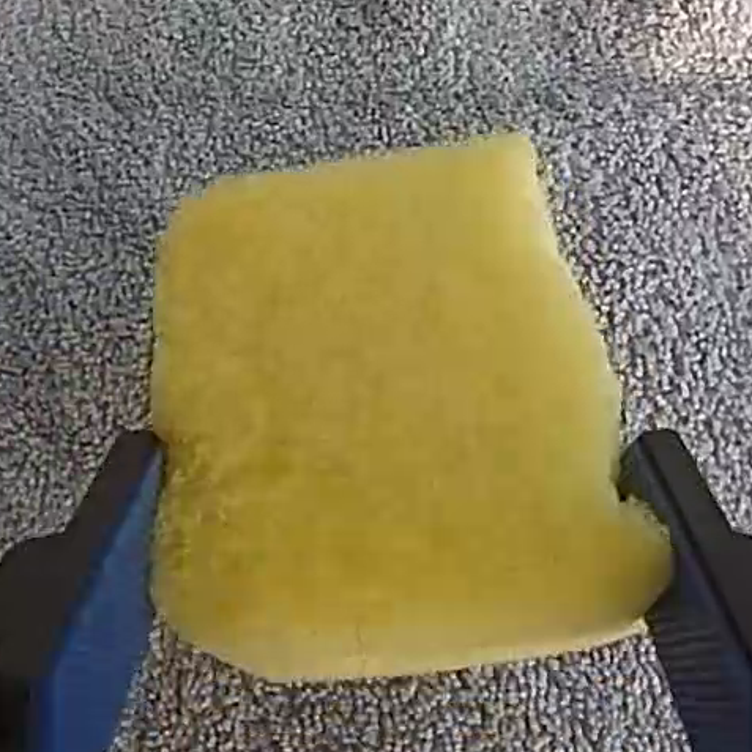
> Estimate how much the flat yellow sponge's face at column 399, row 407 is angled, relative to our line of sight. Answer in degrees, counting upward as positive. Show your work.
Normal (right, down, forward): x=-0.17, y=-0.44, z=-0.88
Result: 25
